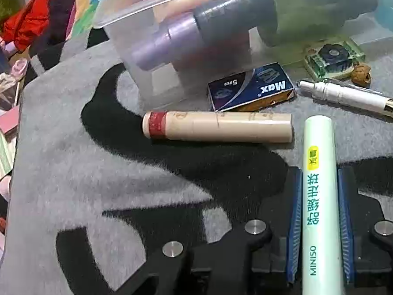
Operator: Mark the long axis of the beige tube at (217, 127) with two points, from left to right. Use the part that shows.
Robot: (142, 124) and (293, 130)
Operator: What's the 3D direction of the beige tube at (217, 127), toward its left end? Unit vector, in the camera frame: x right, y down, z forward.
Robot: x=-0.95, y=-0.04, z=0.31
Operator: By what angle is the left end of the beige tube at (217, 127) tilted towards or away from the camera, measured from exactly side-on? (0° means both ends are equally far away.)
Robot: 15° away from the camera
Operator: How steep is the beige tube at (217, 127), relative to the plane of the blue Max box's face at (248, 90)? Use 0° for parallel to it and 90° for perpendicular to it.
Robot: 4°
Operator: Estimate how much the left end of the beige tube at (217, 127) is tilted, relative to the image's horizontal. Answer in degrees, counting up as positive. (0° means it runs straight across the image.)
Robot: 2
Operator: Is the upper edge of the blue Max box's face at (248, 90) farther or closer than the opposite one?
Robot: farther
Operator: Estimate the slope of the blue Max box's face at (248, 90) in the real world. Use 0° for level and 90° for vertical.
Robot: 2°
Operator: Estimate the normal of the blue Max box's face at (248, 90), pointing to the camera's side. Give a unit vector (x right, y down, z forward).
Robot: x=-0.30, y=-0.54, z=-0.78
